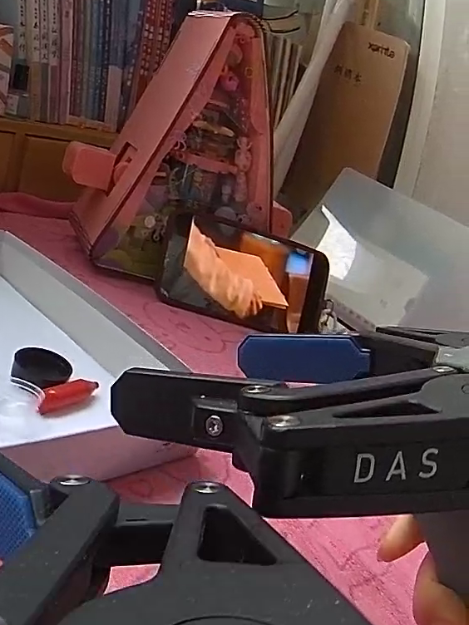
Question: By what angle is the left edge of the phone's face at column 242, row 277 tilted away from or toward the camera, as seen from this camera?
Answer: 23° toward the camera

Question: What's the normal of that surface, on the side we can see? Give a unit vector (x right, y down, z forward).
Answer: (0.37, 0.11, -0.92)

